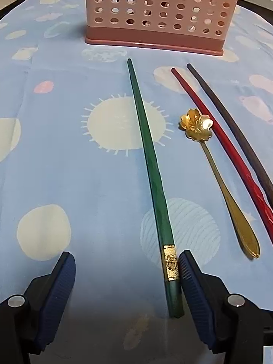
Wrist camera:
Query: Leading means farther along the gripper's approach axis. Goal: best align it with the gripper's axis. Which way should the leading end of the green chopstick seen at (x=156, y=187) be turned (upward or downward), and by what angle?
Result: turn it 45° down
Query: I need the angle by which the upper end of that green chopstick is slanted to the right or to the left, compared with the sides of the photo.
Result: 11° left
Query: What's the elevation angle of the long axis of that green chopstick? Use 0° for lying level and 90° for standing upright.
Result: 1°
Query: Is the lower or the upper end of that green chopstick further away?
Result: upper
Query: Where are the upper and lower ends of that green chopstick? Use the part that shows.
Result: (x=128, y=58) and (x=177, y=317)
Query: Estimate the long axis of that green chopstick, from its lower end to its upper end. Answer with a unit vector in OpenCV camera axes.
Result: x=-0.12, y=-0.84, z=0.53
